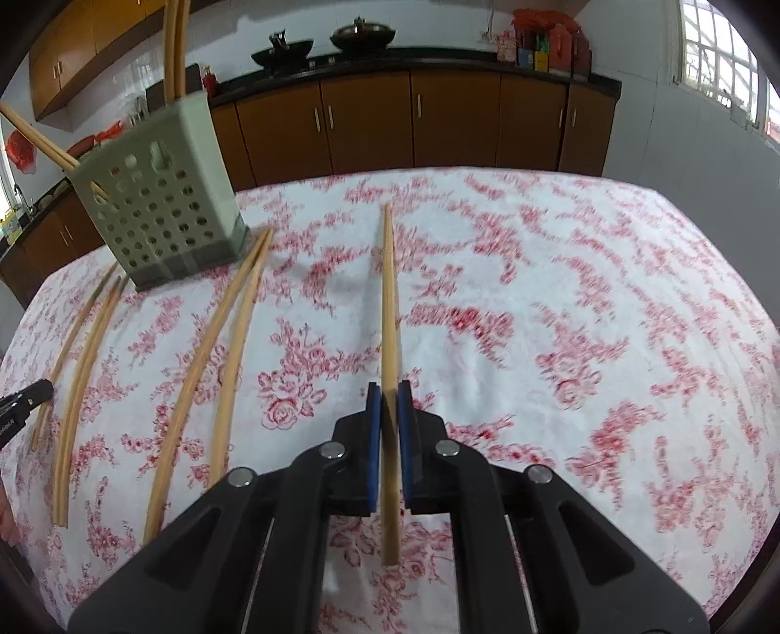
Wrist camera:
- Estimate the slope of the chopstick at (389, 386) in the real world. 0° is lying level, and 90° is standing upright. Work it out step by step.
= Ends: upper (388, 203); lower (391, 565)
Axis, lower to upper (right, down, forward): [-0.01, -0.73, 0.68]
Up: [-0.05, -0.66, -0.75]
Result: 2°
